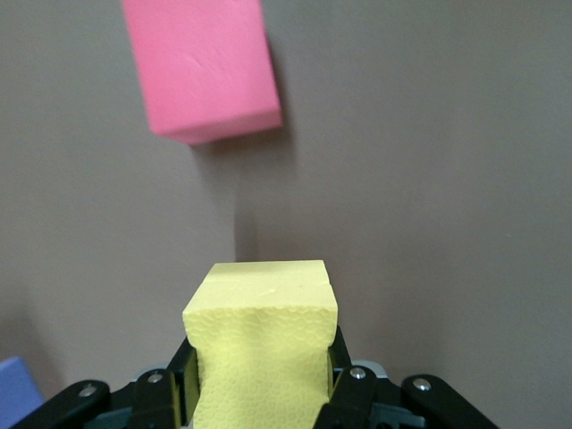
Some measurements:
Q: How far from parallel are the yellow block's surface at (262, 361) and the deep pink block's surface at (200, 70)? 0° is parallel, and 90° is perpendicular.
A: 2 degrees
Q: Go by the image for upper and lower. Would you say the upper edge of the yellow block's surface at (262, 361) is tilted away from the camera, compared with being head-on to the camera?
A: Nope
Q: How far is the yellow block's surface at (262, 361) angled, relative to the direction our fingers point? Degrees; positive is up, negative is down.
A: -3
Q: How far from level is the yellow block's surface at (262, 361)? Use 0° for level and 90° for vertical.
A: 3 degrees
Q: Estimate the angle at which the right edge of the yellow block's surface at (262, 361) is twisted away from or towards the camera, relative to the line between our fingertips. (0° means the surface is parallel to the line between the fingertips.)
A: 1 degree away
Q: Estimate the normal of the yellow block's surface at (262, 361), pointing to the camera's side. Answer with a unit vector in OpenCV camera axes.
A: x=0.02, y=0.17, z=-0.99
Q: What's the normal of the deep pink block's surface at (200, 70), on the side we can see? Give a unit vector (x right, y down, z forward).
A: x=-0.02, y=0.15, z=-0.99
